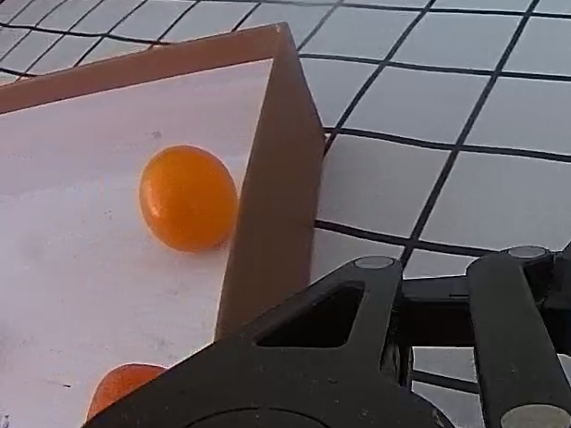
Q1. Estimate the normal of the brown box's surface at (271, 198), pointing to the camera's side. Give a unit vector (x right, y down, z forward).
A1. x=0.94, y=-0.13, z=-0.33

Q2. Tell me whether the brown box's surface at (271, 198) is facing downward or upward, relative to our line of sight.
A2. up

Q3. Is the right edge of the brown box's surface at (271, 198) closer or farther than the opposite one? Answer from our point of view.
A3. farther

